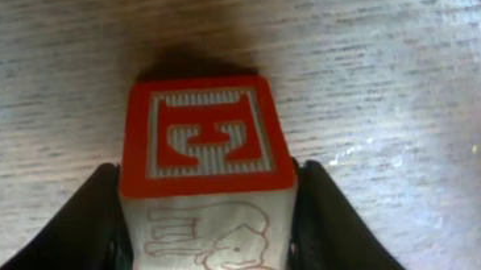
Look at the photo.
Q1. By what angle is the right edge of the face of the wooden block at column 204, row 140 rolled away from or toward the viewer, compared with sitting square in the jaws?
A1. 3 degrees toward

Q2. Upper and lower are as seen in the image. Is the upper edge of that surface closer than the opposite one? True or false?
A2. false

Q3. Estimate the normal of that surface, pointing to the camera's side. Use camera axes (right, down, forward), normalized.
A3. [0.04, -0.64, -0.77]

